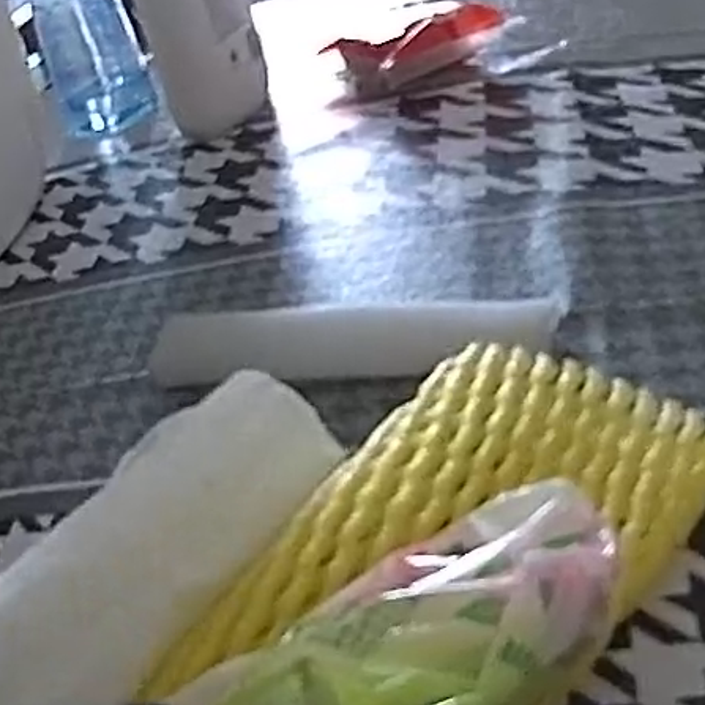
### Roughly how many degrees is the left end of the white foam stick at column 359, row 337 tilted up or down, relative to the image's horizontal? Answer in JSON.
{"direction": "down", "degrees": 5}

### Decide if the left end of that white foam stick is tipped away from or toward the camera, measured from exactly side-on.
away

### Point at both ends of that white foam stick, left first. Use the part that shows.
column 147, row 359 and column 571, row 321

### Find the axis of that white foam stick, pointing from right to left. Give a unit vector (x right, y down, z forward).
x=-0.95, y=0.08, z=0.32

